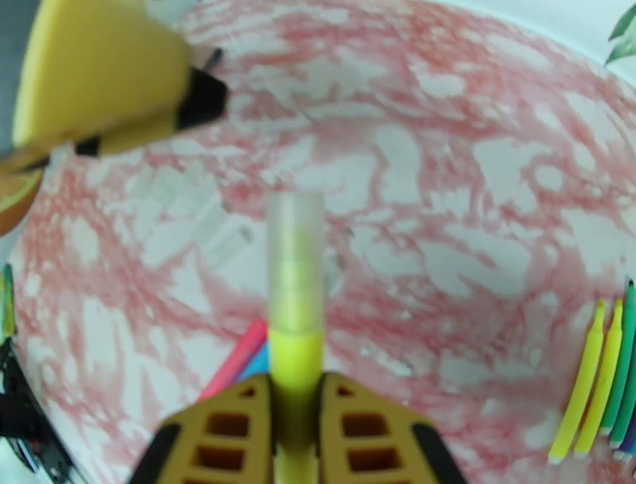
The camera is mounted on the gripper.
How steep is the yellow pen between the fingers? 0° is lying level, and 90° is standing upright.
26 deg
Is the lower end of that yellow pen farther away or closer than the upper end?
farther away
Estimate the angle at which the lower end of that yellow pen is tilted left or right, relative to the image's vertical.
right by 1 deg
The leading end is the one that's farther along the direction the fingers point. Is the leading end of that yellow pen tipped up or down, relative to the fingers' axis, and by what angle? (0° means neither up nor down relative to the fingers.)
up by 66 deg
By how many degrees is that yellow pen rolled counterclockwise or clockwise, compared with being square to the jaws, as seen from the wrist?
0 deg
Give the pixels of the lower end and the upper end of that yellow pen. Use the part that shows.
(298, 483) and (295, 193)
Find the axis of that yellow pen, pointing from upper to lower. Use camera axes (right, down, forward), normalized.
[0.00, 1.00, 0.09]
